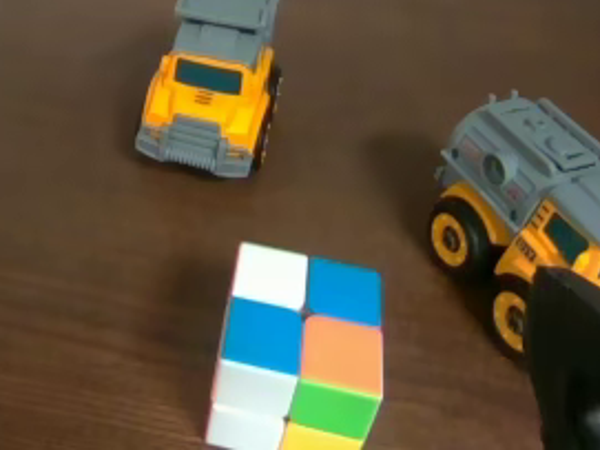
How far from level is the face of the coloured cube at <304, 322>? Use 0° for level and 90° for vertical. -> 0°.
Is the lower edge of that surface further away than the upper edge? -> No.
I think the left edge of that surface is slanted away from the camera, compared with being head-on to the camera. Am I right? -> No.
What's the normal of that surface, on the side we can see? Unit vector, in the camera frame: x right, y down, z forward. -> [0.19, -0.69, -0.70]
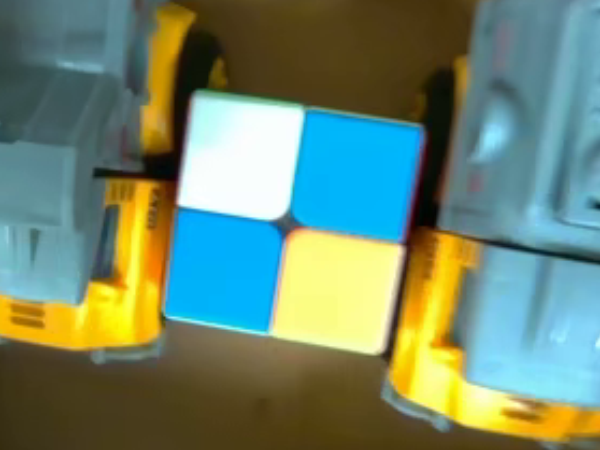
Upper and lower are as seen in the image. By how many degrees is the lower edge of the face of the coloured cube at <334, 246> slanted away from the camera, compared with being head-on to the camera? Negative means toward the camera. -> 5
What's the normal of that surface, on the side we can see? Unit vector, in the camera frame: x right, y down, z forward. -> [-0.04, 0.05, -1.00]
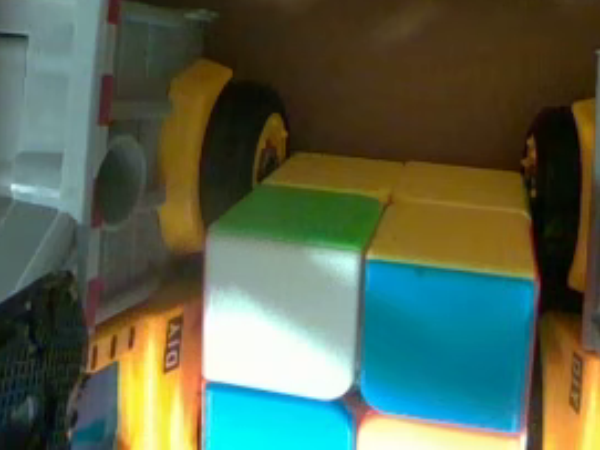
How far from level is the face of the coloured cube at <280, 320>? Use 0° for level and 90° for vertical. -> 6°.
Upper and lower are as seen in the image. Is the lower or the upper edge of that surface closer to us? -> The upper edge.
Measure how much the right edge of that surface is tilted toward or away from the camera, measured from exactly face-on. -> Toward the camera by 14°.
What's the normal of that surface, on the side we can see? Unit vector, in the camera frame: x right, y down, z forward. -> [-0.20, 0.26, -0.94]
